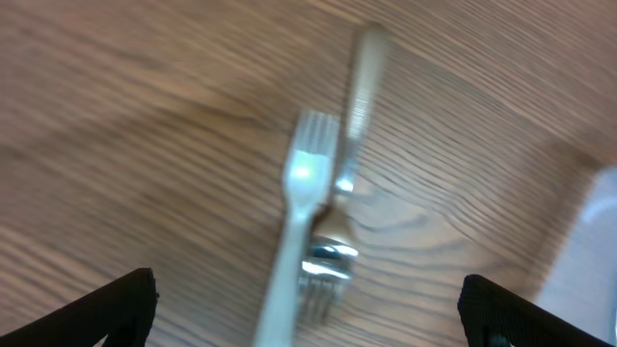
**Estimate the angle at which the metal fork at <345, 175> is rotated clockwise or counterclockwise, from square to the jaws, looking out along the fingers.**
13 degrees clockwise

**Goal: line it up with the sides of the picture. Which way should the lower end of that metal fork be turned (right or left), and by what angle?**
Turn it 11 degrees right

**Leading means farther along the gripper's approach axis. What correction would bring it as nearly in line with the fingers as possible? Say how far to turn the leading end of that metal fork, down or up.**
Turn it 60 degrees down

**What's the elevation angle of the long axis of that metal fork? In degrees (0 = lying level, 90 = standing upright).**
0 degrees

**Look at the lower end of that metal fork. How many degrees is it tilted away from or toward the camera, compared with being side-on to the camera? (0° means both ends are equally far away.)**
6 degrees toward

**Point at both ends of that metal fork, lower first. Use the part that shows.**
<316, 324> and <375, 23>

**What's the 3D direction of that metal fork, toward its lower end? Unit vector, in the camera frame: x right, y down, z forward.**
x=-0.20, y=0.98, z=-0.07

